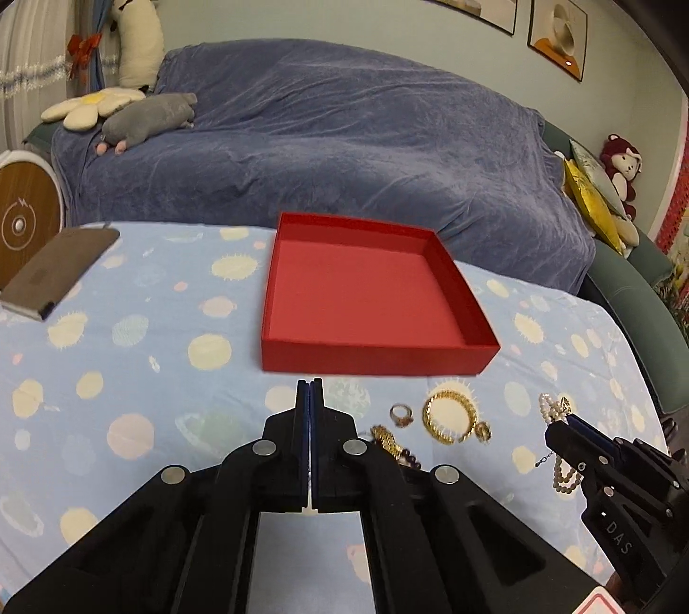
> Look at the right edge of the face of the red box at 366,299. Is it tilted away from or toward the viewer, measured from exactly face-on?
away
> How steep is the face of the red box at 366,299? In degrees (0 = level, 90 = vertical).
1 deg
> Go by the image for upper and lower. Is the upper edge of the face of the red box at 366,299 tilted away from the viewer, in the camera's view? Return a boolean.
true
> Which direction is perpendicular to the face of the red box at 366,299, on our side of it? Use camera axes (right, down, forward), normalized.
(0.18, -0.72, -0.67)
